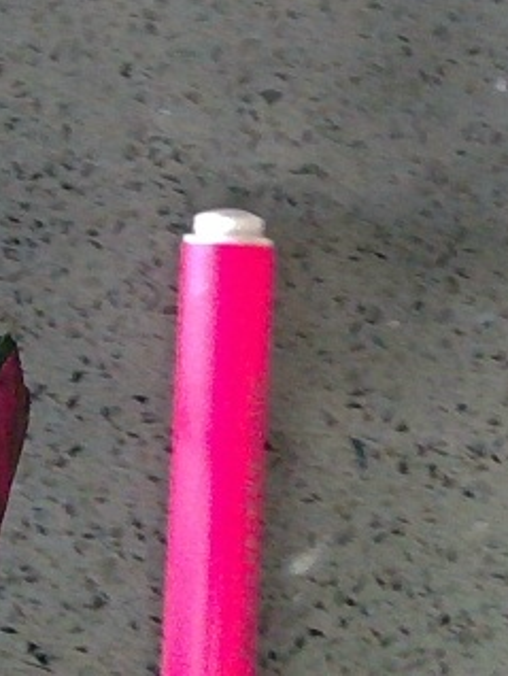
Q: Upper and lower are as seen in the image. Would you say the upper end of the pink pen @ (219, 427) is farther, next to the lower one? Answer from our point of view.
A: no
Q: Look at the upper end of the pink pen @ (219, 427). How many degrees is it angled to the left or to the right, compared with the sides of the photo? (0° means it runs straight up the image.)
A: 3 degrees to the right
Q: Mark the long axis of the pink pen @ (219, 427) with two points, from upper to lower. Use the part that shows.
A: (229, 211) and (209, 675)
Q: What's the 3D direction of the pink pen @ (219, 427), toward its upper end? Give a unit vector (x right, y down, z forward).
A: (0.04, -0.99, -0.10)
